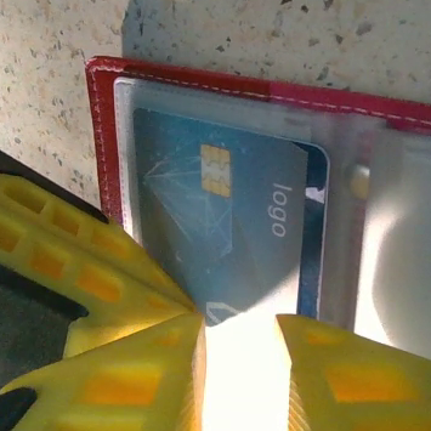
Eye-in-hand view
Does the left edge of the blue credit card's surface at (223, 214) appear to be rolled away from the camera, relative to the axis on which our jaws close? Yep
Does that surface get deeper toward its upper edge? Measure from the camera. Nope
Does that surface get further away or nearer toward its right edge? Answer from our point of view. Nearer
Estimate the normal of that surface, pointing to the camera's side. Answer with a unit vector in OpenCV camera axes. (-0.65, 0.33, -0.69)
